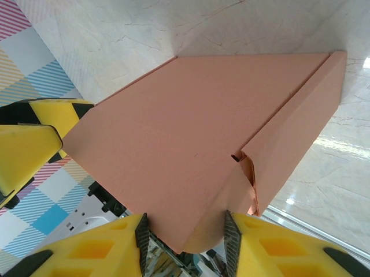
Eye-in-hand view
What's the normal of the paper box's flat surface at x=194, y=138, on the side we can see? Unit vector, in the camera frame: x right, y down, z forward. (-0.32, -0.73, -0.61)
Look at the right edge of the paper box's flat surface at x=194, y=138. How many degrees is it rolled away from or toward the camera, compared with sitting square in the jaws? 18 deg toward the camera.
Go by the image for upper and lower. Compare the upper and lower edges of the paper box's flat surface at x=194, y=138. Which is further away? The upper edge.
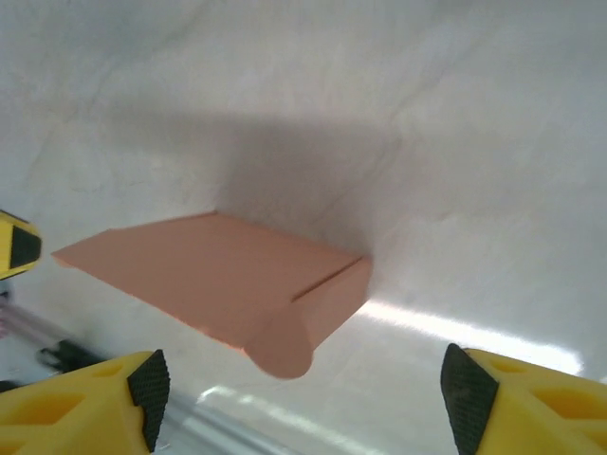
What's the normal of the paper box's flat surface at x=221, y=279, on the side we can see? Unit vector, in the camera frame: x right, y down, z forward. (0.12, -0.95, -0.28)
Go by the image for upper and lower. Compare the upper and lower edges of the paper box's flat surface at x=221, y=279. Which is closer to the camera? The lower edge.
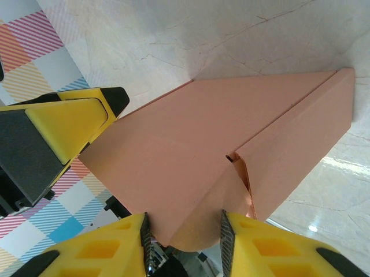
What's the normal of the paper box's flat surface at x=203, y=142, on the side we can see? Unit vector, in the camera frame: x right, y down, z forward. (-0.33, -0.82, -0.46)
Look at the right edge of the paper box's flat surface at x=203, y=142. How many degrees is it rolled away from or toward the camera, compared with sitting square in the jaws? 19 deg toward the camera.
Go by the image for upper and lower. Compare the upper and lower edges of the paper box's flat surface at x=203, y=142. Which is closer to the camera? The lower edge.
